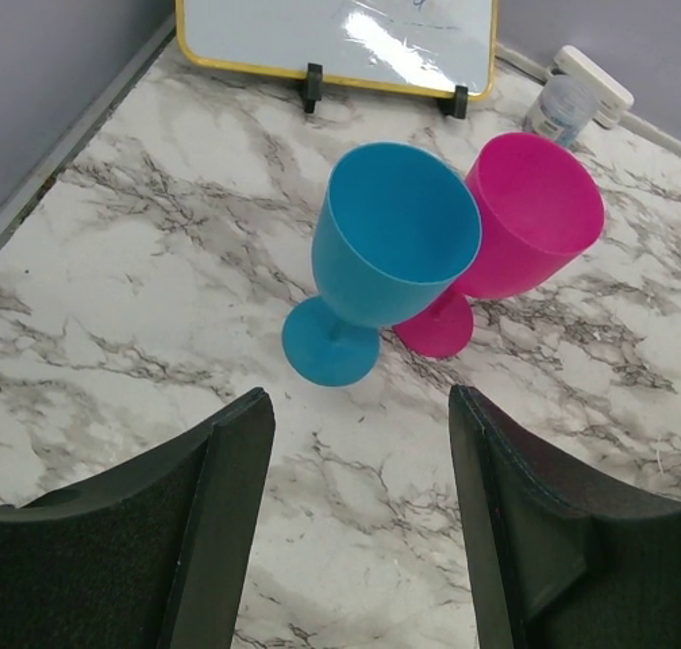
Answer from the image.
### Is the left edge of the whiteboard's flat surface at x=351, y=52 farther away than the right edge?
No.

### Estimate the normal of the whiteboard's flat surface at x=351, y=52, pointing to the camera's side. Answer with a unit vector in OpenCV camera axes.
x=0.26, y=0.13, z=-0.96

